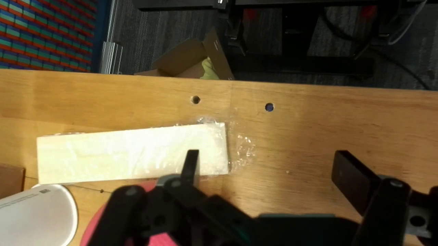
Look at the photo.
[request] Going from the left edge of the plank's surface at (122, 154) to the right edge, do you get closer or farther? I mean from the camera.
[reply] closer
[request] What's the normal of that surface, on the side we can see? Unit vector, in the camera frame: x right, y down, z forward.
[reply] [-0.15, 0.00, -0.99]
